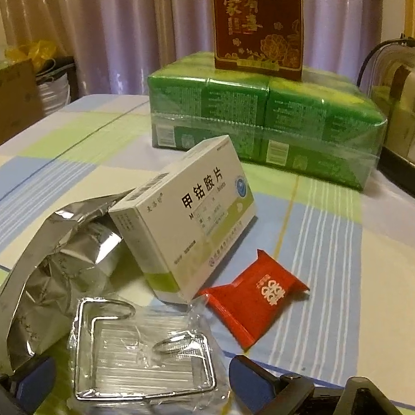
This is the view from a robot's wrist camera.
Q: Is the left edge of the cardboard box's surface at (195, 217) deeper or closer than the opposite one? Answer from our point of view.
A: closer
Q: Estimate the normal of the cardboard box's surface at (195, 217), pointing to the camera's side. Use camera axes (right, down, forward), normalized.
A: [0.78, -0.12, -0.61]
